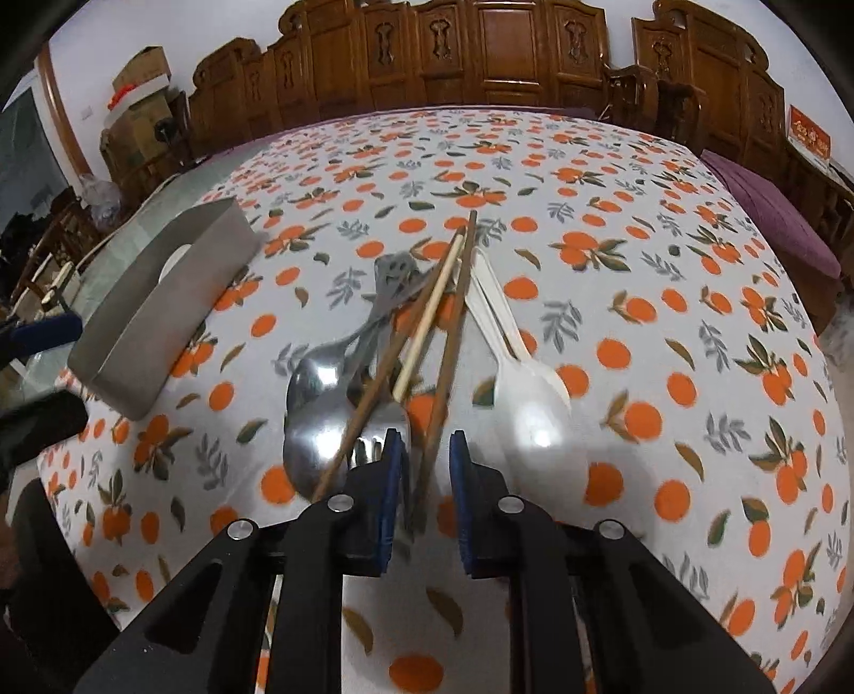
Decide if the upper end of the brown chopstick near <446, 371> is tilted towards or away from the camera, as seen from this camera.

away

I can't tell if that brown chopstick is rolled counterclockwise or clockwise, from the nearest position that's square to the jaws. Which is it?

clockwise

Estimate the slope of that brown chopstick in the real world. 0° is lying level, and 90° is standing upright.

4 degrees

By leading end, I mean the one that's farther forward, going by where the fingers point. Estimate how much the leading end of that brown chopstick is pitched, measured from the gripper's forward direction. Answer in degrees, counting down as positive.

-46

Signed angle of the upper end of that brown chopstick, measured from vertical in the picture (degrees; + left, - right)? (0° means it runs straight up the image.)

-11

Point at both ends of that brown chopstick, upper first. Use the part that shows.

<475, 211> and <413, 530>

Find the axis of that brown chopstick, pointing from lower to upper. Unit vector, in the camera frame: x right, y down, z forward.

(0.20, -0.83, 0.51)

